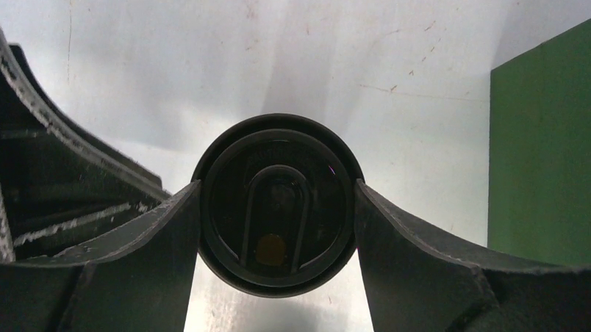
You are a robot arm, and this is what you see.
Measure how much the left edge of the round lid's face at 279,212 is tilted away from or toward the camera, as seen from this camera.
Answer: 4° away from the camera.
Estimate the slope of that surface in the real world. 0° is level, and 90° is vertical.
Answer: 10°.
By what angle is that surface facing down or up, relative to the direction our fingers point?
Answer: 43° up.
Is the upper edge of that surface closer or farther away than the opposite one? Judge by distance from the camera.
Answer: Closer.
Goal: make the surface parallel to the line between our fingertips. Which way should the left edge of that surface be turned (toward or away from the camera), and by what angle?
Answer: Turn it 3° toward the camera.
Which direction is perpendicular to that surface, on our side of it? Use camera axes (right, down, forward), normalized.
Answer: x=-0.01, y=0.18, z=-0.98
